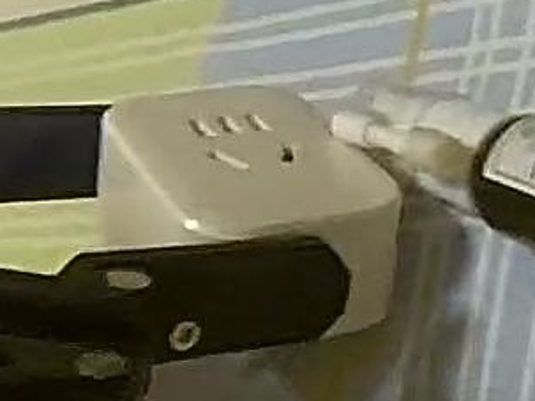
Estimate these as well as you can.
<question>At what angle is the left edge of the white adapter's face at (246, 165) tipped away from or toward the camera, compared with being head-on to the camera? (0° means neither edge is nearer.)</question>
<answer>toward by 4°</answer>
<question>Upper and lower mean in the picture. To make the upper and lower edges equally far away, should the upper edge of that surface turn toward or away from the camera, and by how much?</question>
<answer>turn it toward the camera by 59°</answer>
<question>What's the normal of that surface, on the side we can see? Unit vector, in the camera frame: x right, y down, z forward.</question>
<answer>(0.04, -0.84, -0.54)</answer>
